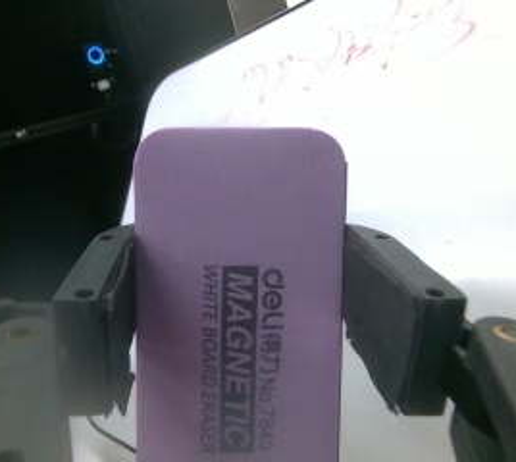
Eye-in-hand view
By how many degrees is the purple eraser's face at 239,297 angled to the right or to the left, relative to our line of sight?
3° right.

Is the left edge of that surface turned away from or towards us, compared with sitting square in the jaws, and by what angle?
2° away.

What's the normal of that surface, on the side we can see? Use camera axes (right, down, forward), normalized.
[0.10, -0.05, -0.99]

